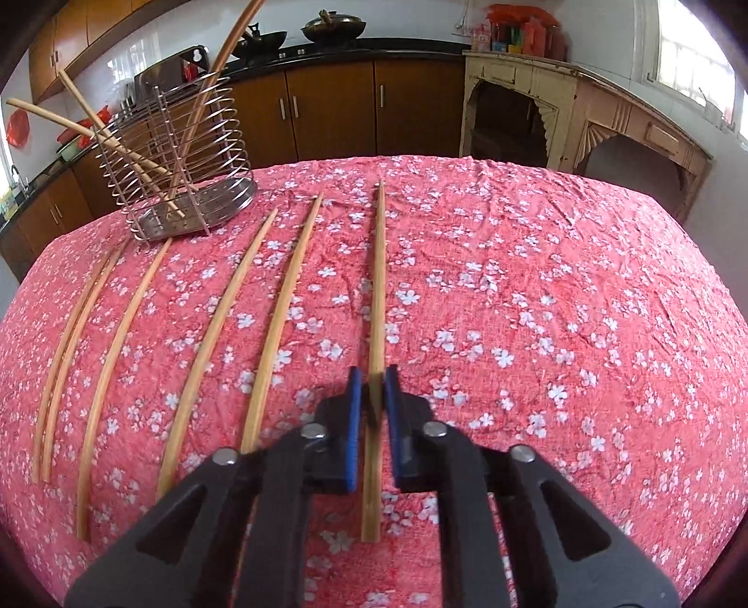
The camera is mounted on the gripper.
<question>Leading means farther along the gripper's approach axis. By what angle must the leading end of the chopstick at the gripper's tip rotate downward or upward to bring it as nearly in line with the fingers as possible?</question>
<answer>turn it 35° down</answer>
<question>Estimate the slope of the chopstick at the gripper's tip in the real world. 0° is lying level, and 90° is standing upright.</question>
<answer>0°</answer>
